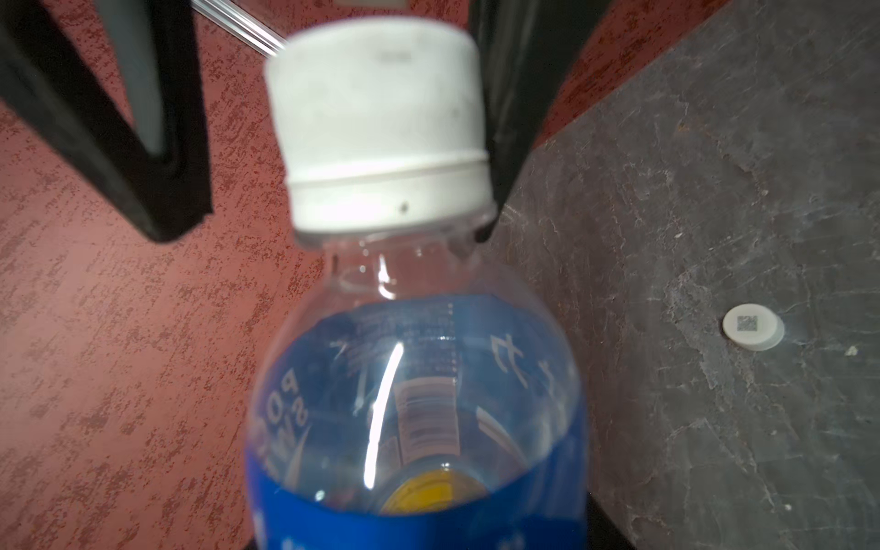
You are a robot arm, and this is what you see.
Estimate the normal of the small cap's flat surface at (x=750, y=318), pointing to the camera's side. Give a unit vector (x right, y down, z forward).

[-0.82, -0.39, -0.42]

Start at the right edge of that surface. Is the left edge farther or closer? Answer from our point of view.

Farther

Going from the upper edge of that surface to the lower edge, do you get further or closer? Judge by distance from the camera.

Closer

